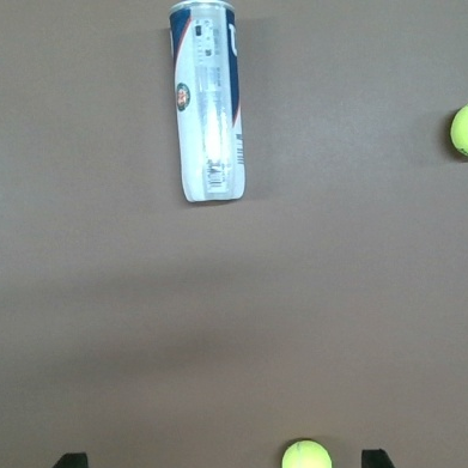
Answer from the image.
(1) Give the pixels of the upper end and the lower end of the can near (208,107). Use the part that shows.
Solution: (202,0) and (213,200)
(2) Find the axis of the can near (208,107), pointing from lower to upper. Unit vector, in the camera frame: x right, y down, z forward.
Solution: x=-0.04, y=-0.99, z=-0.14
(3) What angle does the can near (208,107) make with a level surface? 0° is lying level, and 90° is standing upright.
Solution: 3 degrees
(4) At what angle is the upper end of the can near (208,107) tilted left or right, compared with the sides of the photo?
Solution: Left by 3 degrees
